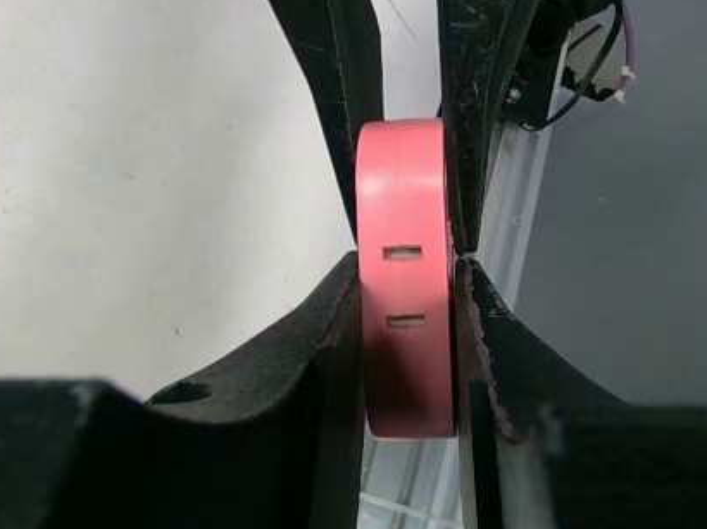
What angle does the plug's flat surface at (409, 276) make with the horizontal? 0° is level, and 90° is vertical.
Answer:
27°
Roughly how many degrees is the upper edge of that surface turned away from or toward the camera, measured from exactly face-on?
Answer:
toward the camera by 3°
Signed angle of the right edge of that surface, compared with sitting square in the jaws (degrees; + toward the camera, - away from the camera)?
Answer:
-1
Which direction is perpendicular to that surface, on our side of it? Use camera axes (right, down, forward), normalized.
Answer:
x=-0.12, y=0.03, z=-0.99
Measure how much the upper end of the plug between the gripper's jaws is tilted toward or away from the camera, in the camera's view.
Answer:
toward the camera by 3°
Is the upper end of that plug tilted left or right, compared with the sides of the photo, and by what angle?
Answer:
left by 2°
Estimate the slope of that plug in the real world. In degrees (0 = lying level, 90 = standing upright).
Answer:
18°
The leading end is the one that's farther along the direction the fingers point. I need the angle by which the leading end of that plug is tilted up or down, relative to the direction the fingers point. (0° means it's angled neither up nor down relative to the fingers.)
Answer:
up by 36°
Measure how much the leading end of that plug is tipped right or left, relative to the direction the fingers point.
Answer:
left by 3°
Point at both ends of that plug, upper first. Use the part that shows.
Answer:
(403, 119) and (413, 440)
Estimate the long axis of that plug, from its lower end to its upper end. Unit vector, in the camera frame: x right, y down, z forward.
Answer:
x=-0.03, y=-1.00, z=-0.03
